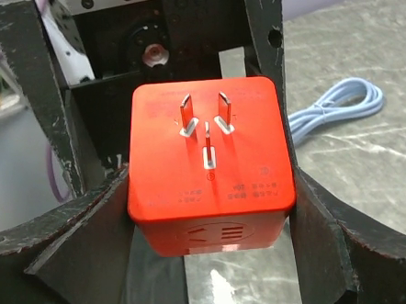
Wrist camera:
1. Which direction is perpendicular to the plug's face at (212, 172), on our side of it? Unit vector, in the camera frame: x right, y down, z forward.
x=-0.06, y=-0.47, z=-0.88
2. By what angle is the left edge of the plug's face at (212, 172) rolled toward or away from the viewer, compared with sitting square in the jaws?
0 deg
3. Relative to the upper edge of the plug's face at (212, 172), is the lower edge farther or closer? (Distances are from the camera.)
closer
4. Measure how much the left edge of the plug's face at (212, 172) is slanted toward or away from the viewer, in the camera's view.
2 deg away
